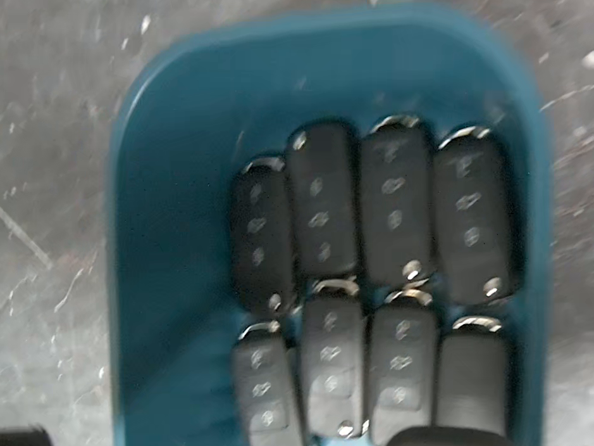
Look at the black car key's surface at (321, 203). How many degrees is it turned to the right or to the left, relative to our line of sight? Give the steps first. Normal (right, down, forward): x=-0.51, y=-0.12, z=-0.85
Result: 28° to the left
